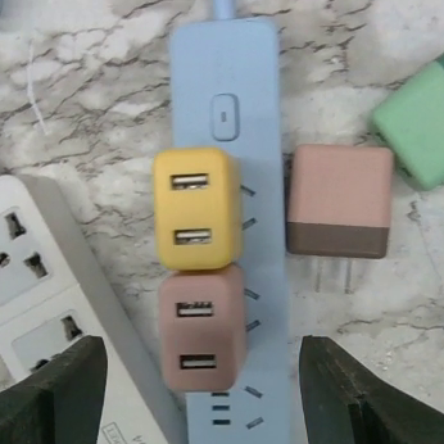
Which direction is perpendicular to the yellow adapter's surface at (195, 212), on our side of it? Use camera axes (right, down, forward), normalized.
[-0.12, 0.02, -0.99]
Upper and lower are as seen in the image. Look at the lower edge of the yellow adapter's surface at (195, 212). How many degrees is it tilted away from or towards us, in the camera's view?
0 degrees
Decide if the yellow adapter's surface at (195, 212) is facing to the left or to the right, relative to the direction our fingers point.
left
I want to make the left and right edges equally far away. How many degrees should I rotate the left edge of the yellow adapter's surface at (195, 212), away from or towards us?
turn it towards us by 10 degrees
